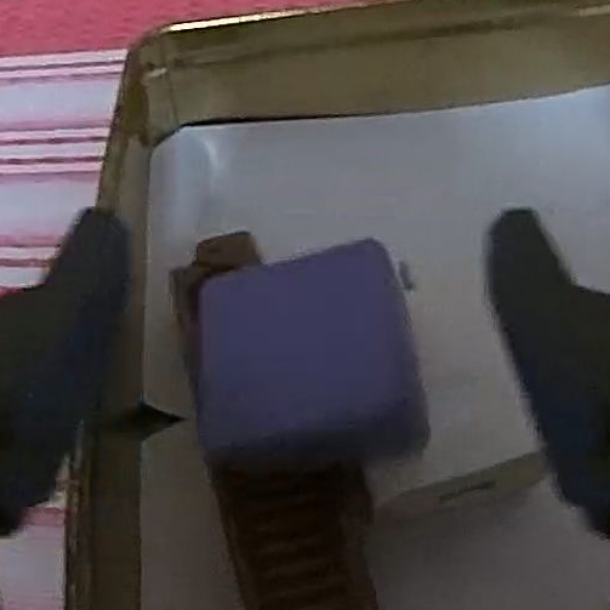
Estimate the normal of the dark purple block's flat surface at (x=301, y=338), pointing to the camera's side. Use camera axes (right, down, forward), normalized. x=-0.08, y=-0.56, z=-0.83
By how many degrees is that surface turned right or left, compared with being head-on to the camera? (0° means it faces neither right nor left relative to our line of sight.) left by 5 deg
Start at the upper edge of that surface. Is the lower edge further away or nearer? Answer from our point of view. nearer
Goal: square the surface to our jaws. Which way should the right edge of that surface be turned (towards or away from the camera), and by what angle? turn it away from the camera by 5 deg
